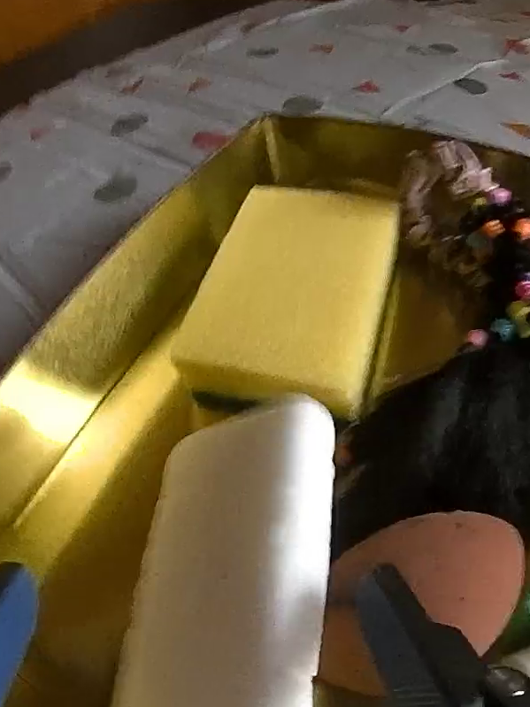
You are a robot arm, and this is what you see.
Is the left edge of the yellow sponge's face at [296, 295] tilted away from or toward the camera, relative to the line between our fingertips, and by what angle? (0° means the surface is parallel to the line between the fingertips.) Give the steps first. Normal (right, down, forward): (-0.14, -0.56, -0.82)
Line between the fingertips: (0.99, 0.01, 0.13)
Result: away from the camera by 15°
